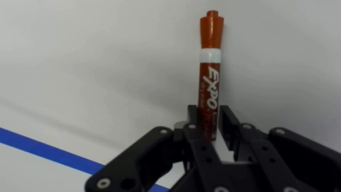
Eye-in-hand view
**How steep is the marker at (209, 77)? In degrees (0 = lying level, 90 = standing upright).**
17°.

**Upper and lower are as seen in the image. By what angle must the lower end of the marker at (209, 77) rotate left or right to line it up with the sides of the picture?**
Turn it 2° right.

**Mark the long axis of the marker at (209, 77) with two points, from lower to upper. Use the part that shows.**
(206, 140) and (212, 10)

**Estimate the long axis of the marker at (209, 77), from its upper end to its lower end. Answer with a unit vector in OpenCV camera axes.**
(-0.01, 0.98, 0.18)

